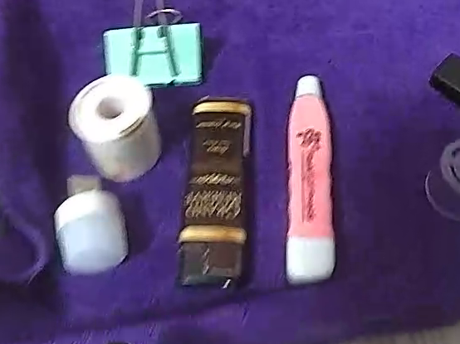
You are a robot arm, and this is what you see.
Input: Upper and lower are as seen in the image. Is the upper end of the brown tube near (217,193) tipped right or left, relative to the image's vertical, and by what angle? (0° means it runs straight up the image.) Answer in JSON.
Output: {"direction": "right", "degrees": 4}
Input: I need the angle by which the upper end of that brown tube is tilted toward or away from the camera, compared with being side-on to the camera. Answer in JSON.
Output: {"direction": "away", "degrees": 30}
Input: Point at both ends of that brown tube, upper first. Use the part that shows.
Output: (224,98) and (211,288)
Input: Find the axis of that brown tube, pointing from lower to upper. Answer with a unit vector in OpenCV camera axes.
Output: [0.05, -0.86, 0.51]
